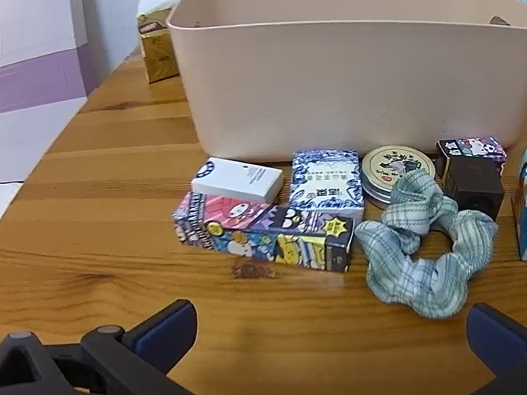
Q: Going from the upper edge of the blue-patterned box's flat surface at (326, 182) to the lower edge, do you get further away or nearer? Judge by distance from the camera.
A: nearer
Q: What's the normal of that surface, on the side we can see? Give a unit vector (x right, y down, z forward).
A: x=-0.14, y=-0.75, z=-0.65
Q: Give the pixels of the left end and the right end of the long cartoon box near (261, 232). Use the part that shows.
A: (173, 213) and (350, 251)
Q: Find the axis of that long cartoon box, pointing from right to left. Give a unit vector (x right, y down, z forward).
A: x=-0.93, y=-0.18, z=0.32
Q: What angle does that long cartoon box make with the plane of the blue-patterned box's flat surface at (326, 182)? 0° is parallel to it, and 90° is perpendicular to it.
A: 3 degrees
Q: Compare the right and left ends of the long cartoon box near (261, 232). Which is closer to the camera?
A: the right end
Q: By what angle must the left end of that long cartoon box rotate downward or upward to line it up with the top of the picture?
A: turn it downward by 12 degrees
